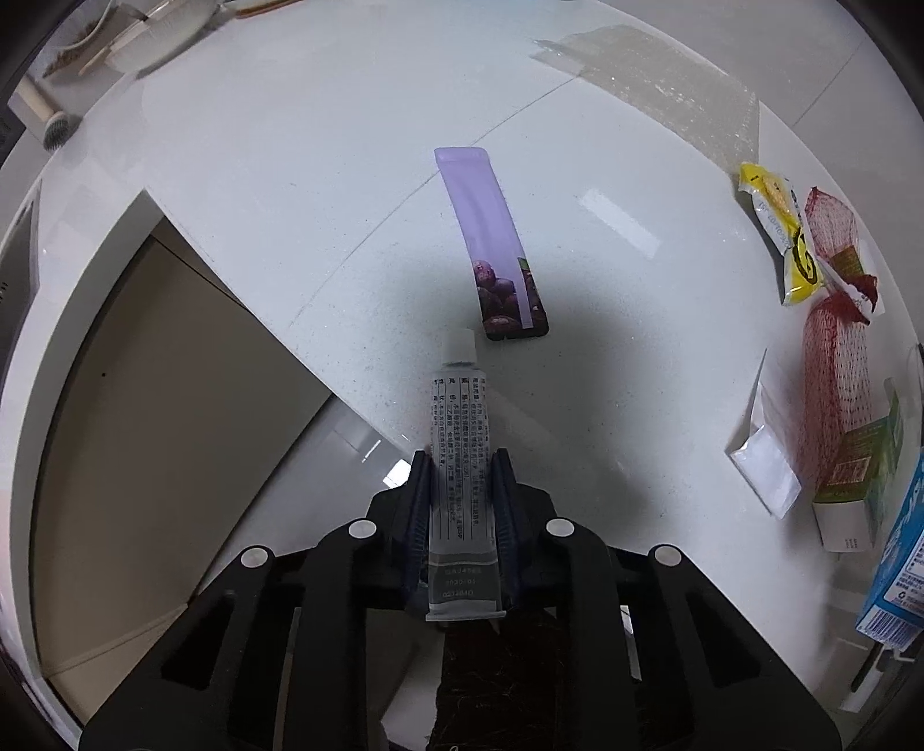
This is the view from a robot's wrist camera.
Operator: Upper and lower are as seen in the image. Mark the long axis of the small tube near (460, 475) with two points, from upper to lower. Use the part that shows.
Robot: (459, 329) and (461, 620)
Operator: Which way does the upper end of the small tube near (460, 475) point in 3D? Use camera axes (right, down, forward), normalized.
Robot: x=-0.01, y=-0.95, z=0.31
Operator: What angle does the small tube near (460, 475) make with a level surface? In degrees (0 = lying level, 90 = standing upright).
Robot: 7°
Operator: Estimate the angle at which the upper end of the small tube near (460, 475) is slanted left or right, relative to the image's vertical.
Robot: 0°
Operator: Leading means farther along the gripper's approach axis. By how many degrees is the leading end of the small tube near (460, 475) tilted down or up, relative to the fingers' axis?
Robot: up by 57°
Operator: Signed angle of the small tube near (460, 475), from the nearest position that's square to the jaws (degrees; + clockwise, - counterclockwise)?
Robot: -1
